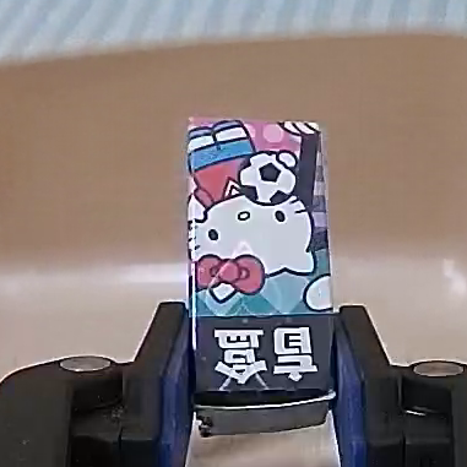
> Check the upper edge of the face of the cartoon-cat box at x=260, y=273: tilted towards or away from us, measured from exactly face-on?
away
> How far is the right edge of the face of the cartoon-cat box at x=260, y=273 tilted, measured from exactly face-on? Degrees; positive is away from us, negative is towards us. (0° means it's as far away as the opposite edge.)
-1
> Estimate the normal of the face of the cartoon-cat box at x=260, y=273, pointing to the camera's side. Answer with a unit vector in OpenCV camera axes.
(-0.04, -0.43, -0.90)
